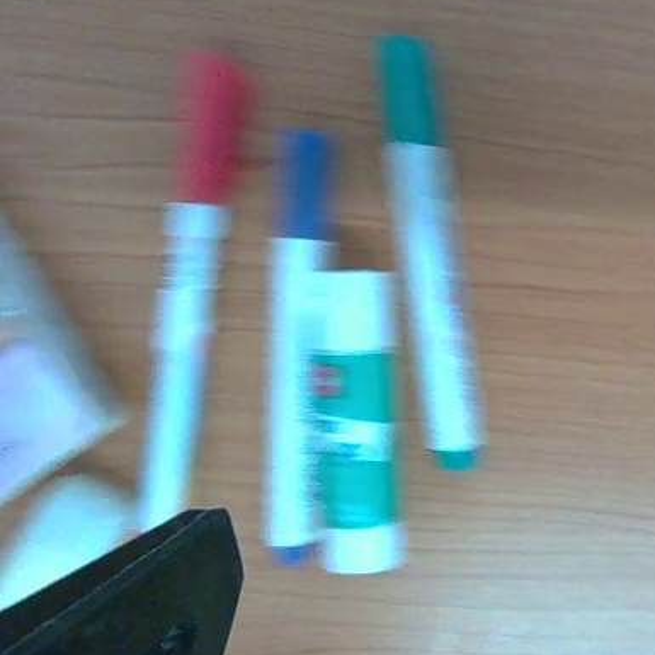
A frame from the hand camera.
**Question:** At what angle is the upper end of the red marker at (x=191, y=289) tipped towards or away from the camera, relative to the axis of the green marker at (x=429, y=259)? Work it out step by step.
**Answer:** Ends: upper (x=224, y=55); lower (x=159, y=529)
Axis, lower to upper (right, down, forward): (0.13, -0.99, -0.09)
Other ends: upper (x=398, y=34); lower (x=460, y=471)
Other axis, lower to upper: (-0.14, -0.99, -0.01)
Result: Towards the camera by 7°

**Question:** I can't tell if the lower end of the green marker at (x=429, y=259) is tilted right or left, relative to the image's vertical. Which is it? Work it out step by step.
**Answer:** Ends: lower (x=460, y=471); upper (x=398, y=34)
Result: Right

